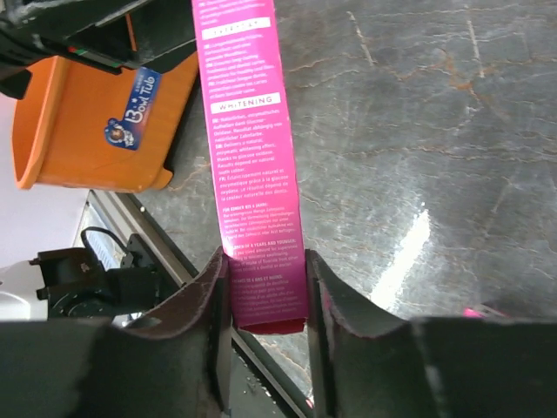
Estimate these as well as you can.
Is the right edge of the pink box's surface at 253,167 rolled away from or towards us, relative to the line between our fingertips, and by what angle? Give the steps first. Normal (right, down, forward): [-0.06, 0.02, -1.00]
Line between the fingertips: [1.00, -0.01, 0.01]
Result: 4° towards us
